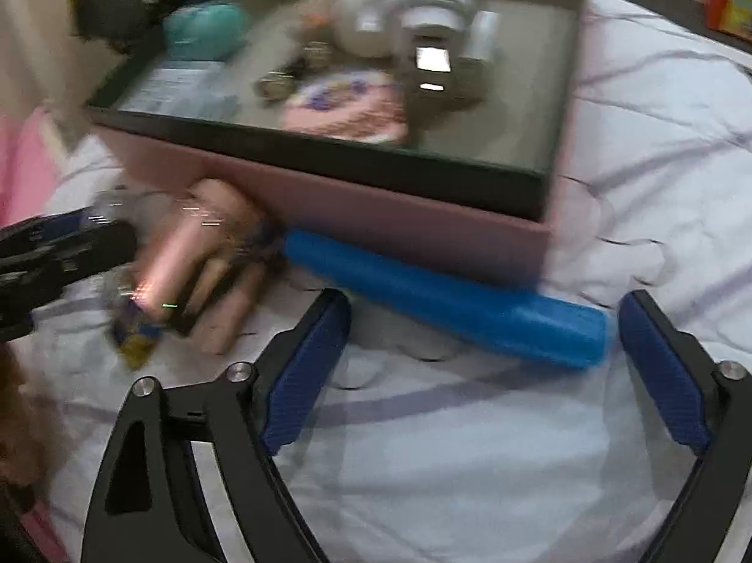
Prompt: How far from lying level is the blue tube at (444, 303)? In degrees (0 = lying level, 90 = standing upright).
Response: 0 deg

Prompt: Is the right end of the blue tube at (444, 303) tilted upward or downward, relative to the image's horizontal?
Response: down

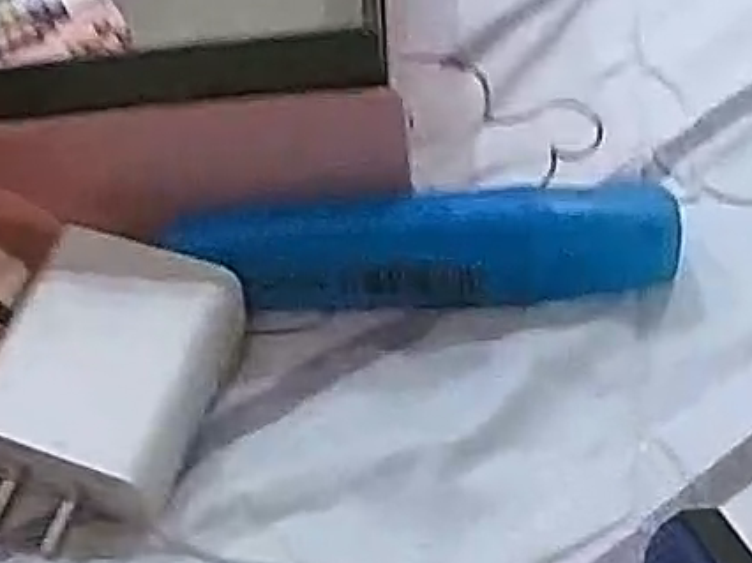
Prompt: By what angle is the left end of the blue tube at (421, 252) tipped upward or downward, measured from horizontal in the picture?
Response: down by 2 deg

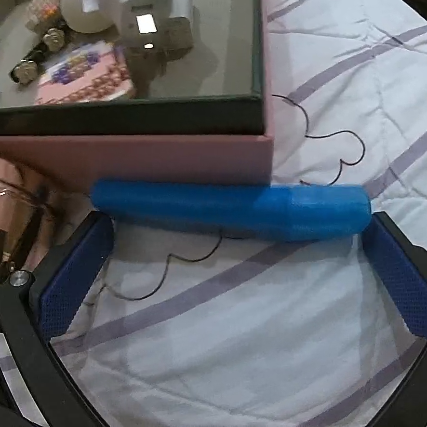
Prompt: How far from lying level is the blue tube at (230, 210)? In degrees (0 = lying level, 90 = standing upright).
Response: 0 deg

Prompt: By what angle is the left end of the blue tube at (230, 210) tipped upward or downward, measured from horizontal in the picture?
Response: up by 4 deg

